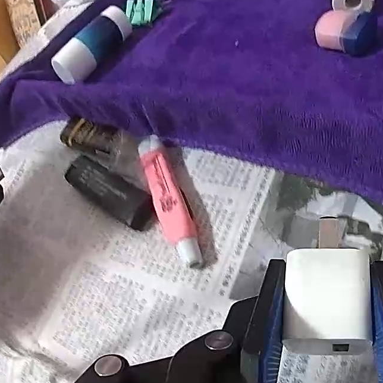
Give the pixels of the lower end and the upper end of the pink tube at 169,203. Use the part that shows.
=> 196,268 and 147,137
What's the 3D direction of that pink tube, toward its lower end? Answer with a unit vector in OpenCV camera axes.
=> [0.31, 0.70, -0.64]
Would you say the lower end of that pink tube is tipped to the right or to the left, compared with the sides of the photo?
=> to the right
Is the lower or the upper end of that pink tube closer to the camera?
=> the lower end
